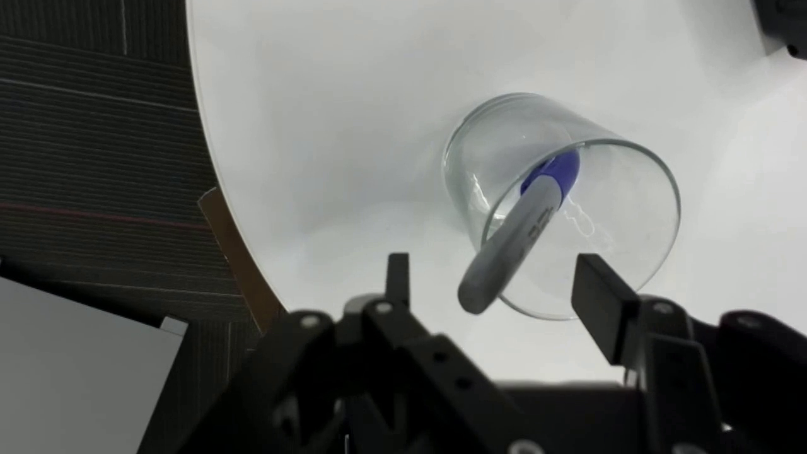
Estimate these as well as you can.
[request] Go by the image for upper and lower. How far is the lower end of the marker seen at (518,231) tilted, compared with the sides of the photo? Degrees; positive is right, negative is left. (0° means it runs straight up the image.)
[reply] -33
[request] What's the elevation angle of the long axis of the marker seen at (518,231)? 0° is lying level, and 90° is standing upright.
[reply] 51 deg
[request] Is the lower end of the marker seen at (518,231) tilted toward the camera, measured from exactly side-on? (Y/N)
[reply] Y
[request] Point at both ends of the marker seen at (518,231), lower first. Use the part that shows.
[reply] (466,310) and (572,148)
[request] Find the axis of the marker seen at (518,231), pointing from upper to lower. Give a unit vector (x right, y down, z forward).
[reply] (-0.52, 0.54, -0.66)
